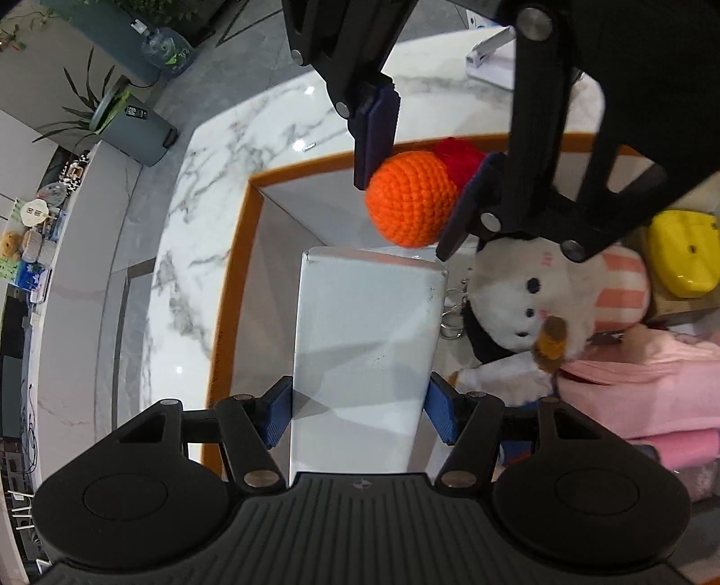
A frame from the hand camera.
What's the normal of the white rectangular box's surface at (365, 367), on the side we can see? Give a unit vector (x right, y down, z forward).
[-0.05, 0.19, -0.98]

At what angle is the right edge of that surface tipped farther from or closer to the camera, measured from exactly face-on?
2° closer.

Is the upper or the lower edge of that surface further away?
Lower.

